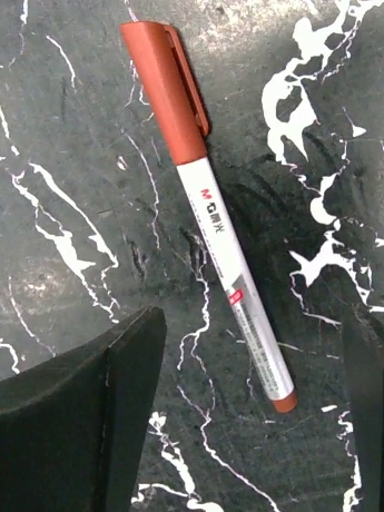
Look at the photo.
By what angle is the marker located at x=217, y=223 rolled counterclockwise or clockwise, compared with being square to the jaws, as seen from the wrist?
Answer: counterclockwise by 19°
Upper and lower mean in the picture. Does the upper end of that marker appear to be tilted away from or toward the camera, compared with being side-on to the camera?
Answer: toward
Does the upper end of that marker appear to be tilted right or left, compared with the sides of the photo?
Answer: left
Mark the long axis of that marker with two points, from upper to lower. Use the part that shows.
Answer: x=143, y=17 and x=286, y=412
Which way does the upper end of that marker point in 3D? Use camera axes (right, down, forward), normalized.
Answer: (-0.35, -0.90, -0.27)
